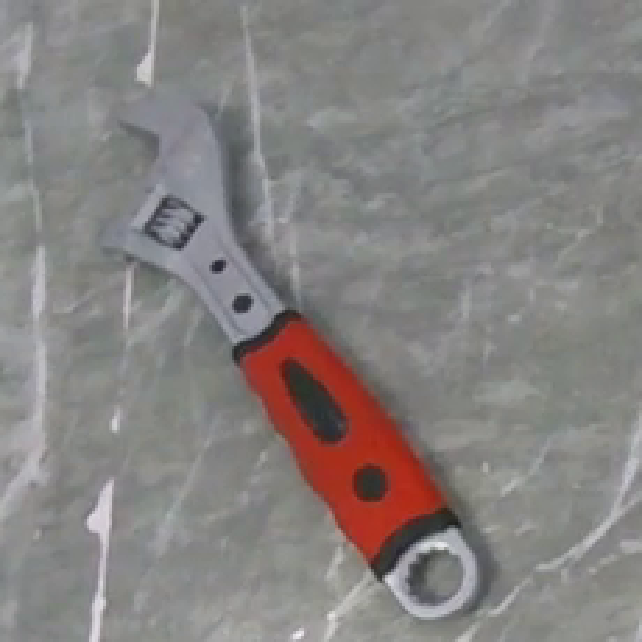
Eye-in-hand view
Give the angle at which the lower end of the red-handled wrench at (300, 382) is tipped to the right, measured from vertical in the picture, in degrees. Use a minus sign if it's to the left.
36
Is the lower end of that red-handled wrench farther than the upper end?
no
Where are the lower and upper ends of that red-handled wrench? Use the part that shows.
(465, 609) and (107, 116)
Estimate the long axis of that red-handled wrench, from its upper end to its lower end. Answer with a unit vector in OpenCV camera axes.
[0.45, 0.62, -0.64]
